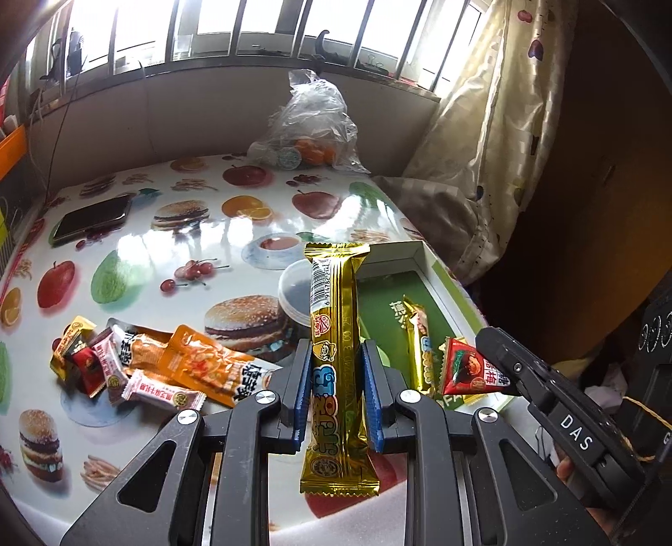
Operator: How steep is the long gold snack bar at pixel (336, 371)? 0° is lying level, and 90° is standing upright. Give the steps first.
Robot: Ends: upper (333, 242); lower (339, 497)
Axis, lower to upper (right, down, forward): x=-0.03, y=-0.90, z=0.44
Up: x=0.22, y=-0.65, z=-0.72
Result: 15 degrees
